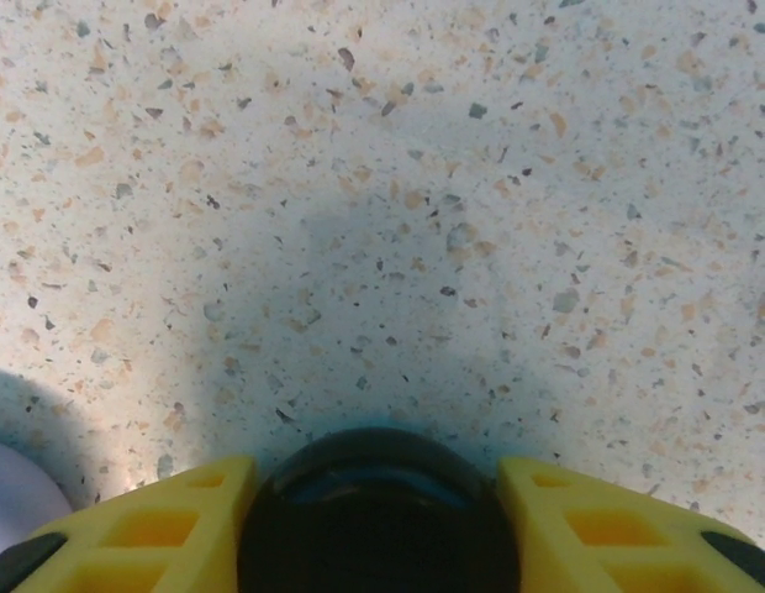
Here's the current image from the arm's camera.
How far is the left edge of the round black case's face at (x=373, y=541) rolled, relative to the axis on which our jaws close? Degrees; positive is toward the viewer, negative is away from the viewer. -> -2
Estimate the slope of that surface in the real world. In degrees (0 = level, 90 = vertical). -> 6°
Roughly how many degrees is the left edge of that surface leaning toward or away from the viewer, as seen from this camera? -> 3° away
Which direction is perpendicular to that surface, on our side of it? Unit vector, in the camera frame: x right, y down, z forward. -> [-0.03, -0.01, -1.00]
